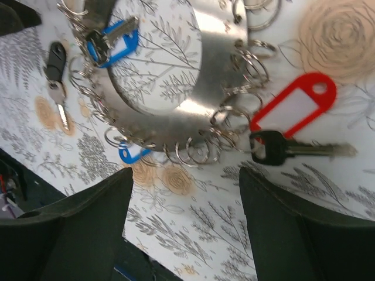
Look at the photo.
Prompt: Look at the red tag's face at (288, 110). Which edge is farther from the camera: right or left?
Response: the left edge

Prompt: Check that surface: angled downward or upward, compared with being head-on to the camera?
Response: downward

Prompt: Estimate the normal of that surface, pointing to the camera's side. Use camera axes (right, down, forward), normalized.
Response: (-0.53, 0.36, -0.77)

